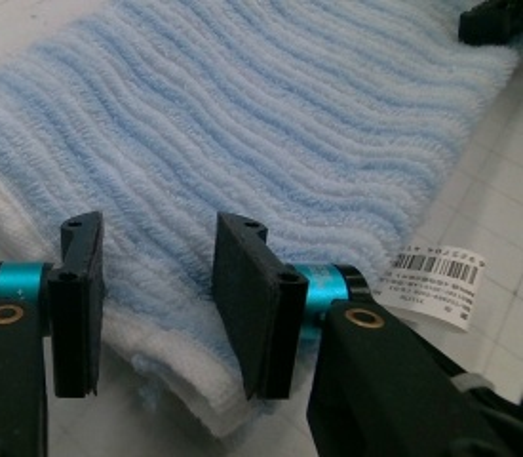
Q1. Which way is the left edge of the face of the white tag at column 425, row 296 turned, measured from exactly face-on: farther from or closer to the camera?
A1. Closer

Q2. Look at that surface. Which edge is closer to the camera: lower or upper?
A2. Lower

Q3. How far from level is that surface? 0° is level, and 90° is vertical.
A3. 12°

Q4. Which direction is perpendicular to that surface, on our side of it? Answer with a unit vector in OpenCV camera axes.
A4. x=0.13, y=-0.59, z=-0.80

